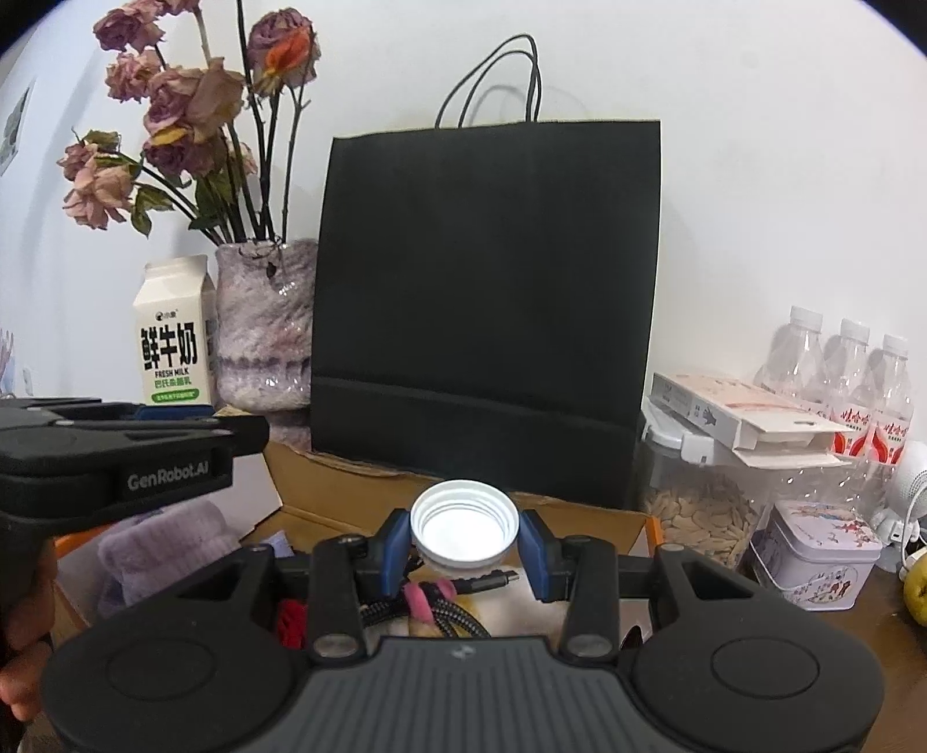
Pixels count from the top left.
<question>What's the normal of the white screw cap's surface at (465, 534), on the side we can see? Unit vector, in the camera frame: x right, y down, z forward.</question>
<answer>(0.06, -0.85, -0.53)</answer>
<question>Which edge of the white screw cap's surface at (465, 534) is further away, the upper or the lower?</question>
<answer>upper</answer>
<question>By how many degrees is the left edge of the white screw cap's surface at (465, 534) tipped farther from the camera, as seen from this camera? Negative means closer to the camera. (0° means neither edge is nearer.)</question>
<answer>-5</answer>
